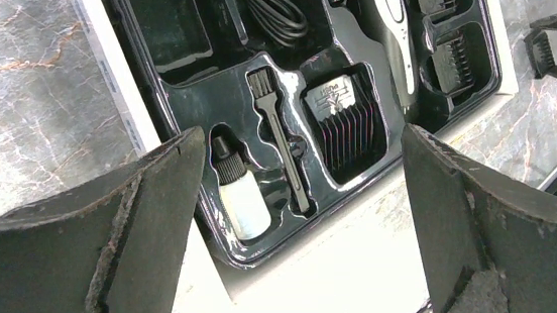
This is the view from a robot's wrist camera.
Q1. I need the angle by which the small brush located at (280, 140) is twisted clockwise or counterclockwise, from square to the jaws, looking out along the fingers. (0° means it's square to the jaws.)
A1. counterclockwise by 23°

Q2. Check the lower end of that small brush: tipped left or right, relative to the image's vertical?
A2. right

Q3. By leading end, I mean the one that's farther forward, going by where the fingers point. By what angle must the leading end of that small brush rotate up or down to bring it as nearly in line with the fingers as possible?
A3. turn it down by 48°

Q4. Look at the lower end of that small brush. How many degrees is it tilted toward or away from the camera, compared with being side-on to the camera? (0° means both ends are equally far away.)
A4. away by 15°

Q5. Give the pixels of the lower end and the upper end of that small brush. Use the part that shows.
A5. (305, 212) and (256, 70)

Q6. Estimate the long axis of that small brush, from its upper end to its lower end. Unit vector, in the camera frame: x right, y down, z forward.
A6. (0.32, 0.90, 0.28)

